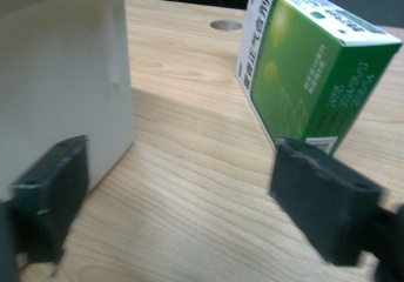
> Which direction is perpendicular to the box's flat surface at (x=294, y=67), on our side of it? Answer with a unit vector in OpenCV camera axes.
(-0.98, 0.04, -0.17)
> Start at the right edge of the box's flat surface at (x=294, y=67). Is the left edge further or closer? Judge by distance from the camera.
Further
